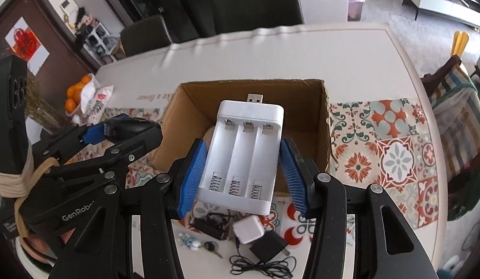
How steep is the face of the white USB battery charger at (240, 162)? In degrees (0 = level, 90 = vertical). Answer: 12 degrees
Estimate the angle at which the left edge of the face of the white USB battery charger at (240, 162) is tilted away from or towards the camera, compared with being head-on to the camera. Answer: 8 degrees away
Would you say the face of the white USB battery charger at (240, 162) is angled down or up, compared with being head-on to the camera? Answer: Up
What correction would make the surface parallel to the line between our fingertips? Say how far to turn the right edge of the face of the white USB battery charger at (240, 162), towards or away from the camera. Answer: Turn it 7 degrees away from the camera
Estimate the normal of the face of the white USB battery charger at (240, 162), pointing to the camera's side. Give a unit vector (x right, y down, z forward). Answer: (-0.13, -0.27, -0.95)
